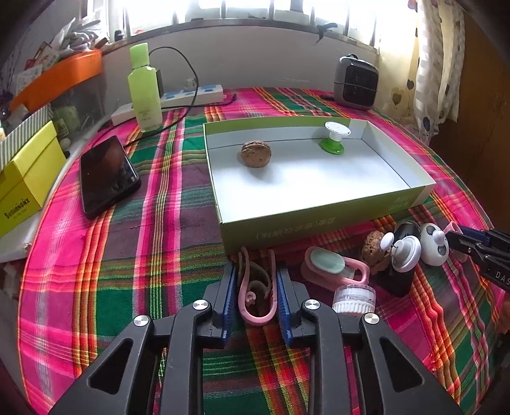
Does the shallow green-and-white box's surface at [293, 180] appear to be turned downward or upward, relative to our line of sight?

Upward

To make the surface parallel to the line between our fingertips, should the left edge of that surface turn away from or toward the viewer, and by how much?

Turn it away from the viewer by 1 degree

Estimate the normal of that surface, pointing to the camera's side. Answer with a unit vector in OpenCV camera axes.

[0.03, -0.66, -0.75]

